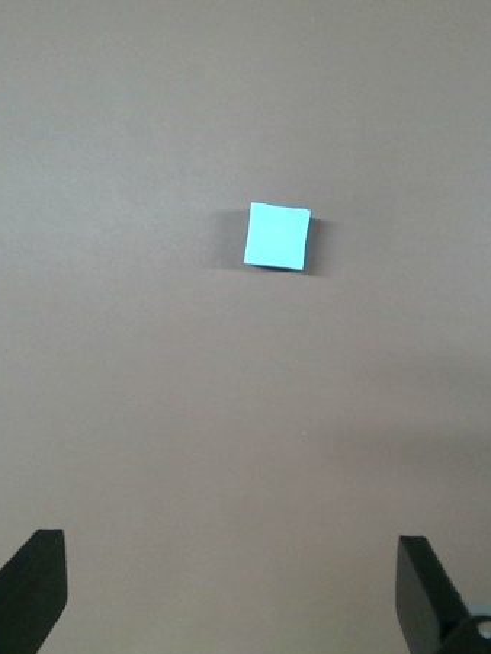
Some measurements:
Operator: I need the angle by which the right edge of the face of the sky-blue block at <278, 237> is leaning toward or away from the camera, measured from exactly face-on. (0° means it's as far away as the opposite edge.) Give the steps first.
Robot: Normal (right, down, forward): (-0.08, 0.12, -0.99)
Result: toward by 2°
